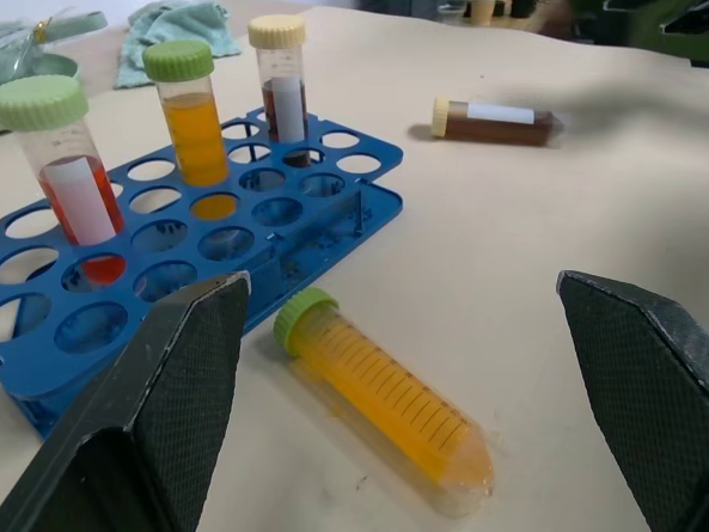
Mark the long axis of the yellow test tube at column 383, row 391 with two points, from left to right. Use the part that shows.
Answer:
column 287, row 303 and column 491, row 491
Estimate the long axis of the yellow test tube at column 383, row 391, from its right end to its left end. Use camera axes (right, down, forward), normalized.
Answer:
(-0.69, -0.53, 0.49)
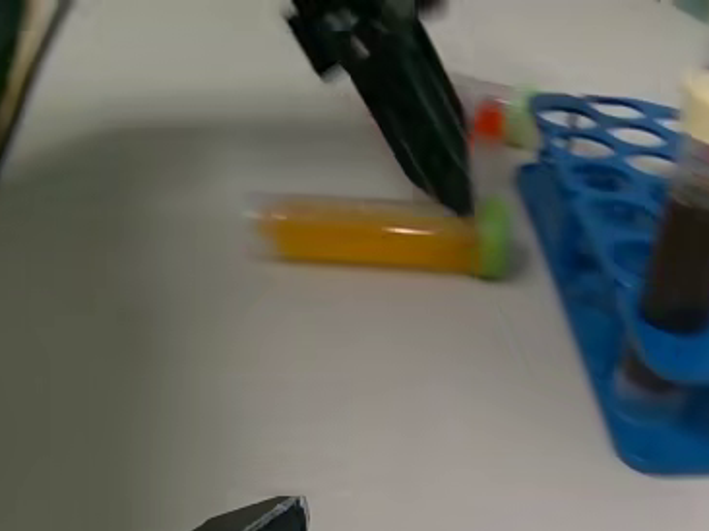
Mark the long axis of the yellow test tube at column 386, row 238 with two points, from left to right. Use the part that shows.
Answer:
column 258, row 229 and column 509, row 247
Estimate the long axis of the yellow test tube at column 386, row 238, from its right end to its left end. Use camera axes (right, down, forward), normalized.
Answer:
(-1.00, -0.05, 0.01)
